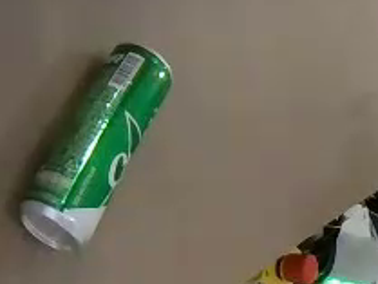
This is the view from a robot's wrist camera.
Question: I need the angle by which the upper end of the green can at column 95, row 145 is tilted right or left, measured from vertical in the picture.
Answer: 28° right

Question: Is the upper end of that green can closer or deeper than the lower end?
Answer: deeper

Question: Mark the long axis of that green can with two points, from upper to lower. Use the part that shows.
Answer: column 152, row 50 and column 47, row 245

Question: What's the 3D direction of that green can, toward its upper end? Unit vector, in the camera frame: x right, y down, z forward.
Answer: [0.40, -0.78, 0.48]

